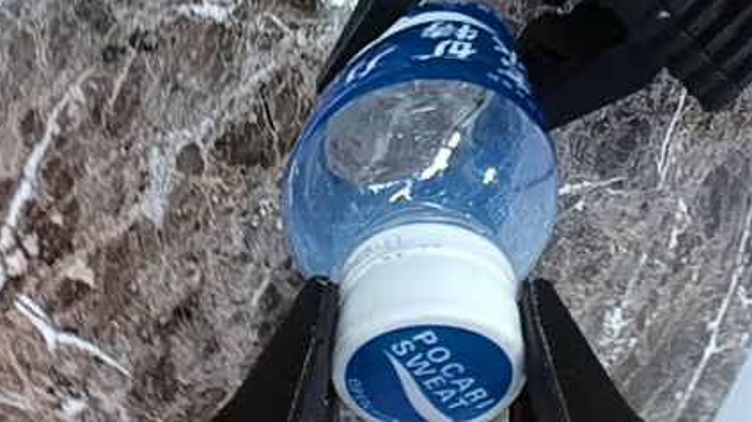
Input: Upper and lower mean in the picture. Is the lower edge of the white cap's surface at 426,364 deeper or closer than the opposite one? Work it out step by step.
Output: Normal (right, down, forward): (-0.07, 0.55, -0.83)
Result: deeper
